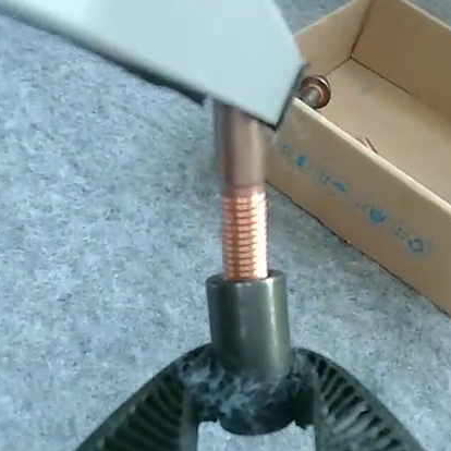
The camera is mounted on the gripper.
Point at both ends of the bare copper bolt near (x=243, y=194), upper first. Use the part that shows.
(x=240, y=103) and (x=245, y=279)
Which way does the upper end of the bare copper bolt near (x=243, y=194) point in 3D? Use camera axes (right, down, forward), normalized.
(-0.03, -0.99, -0.12)
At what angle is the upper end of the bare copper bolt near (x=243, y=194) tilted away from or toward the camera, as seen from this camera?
3 degrees toward
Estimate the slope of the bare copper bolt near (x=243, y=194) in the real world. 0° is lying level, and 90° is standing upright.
44 degrees
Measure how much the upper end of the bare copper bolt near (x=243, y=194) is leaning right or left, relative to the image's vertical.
2 degrees left
